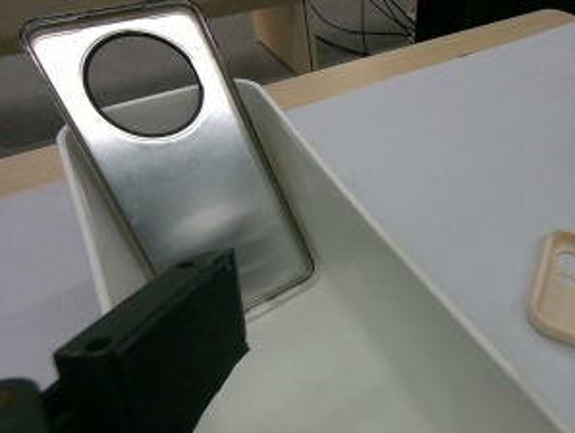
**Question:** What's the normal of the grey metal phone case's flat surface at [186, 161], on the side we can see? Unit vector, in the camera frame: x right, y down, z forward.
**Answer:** [0.23, 0.00, -0.97]

